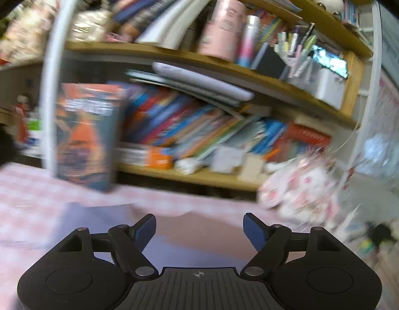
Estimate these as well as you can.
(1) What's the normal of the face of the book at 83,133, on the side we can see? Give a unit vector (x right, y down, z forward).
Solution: (0.00, 0.11, -0.99)
